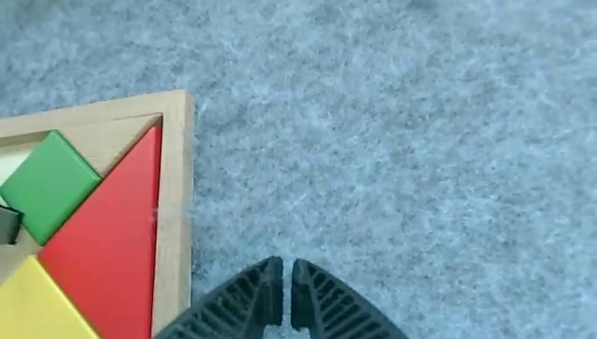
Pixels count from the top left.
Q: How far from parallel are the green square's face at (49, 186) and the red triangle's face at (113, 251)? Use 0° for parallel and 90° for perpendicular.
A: 1 deg
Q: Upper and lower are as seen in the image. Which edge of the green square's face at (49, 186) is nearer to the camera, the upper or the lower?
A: the lower edge
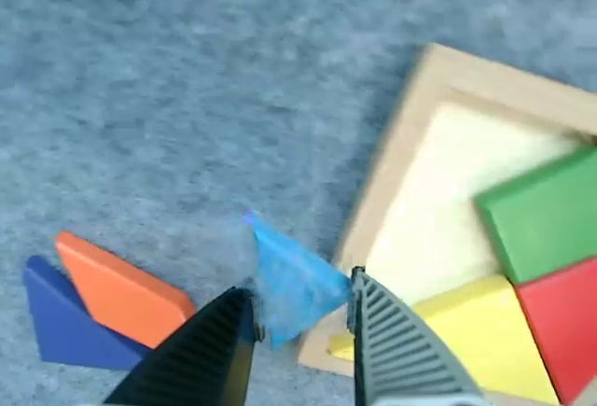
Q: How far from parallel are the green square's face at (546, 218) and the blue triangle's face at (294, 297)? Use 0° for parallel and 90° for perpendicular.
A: 12 deg
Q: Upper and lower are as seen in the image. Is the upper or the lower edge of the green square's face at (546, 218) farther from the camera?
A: the lower edge
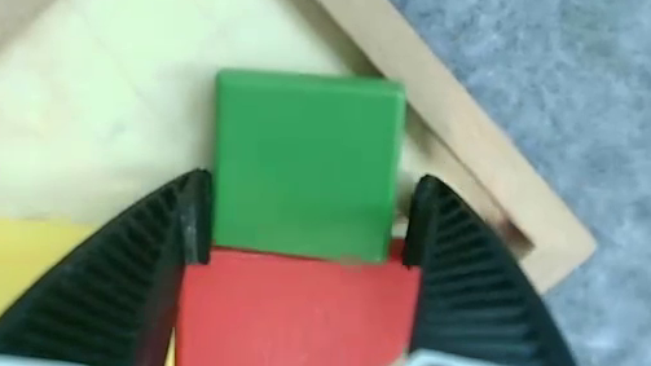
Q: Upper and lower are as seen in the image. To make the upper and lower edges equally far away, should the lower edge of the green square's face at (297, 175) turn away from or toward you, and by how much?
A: turn it 21 deg toward me
